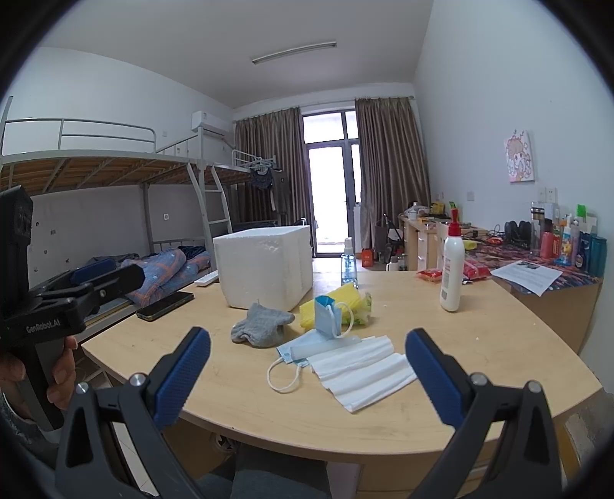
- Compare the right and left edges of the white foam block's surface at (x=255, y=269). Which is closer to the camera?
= right
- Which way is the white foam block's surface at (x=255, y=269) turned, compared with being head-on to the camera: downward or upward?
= down
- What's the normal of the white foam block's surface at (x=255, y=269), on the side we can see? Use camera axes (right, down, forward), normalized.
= x=-0.30, y=0.20, z=-0.94
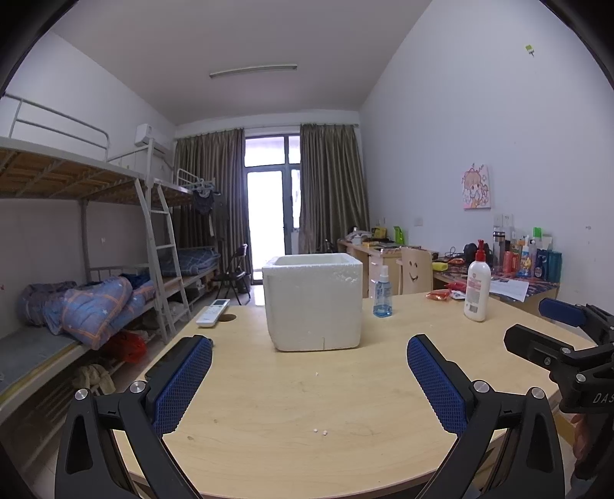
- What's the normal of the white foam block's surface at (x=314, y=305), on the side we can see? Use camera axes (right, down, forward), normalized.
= x=0.02, y=0.10, z=-1.00
